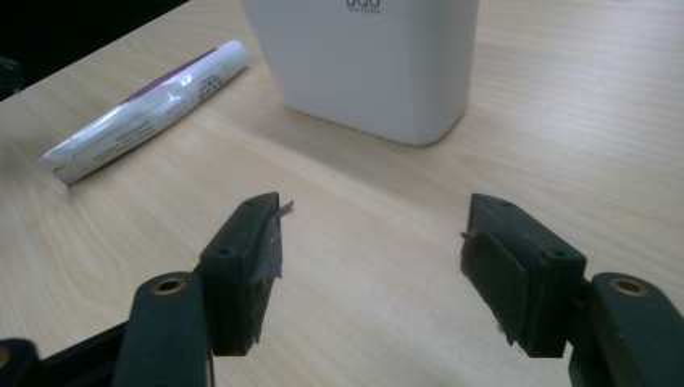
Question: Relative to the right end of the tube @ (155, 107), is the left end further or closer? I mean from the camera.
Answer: Closer.

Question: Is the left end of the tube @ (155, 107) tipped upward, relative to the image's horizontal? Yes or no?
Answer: No.

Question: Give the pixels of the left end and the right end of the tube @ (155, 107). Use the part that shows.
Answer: (50, 174) and (246, 50)

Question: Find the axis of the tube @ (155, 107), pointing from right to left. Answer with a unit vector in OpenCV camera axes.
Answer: (-0.60, 0.65, -0.46)

